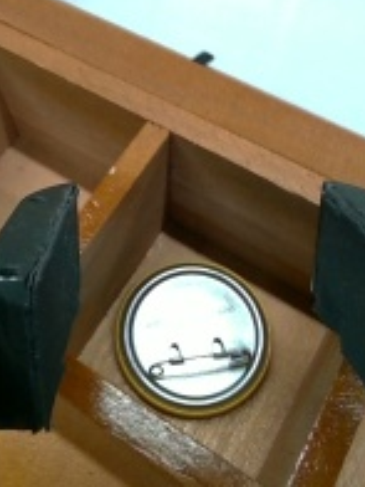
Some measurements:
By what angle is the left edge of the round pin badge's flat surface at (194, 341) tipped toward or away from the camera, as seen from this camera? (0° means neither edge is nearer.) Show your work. Normal (right, down, forward): x=0.01, y=-0.39, z=-0.92
Result: 2° toward
